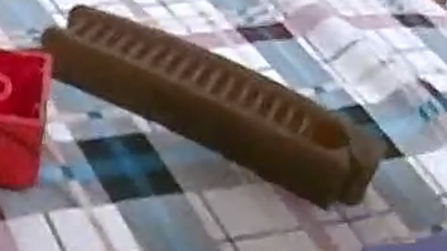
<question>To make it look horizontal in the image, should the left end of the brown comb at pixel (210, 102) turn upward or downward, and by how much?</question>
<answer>Turn it 26 degrees down</answer>
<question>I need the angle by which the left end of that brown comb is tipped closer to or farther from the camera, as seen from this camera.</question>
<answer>12 degrees farther</answer>
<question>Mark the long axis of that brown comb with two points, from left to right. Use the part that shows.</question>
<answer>(44, 30) and (369, 186)</answer>
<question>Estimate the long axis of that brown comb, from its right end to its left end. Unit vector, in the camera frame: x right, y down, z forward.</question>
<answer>[-0.90, -0.41, 0.16]</answer>
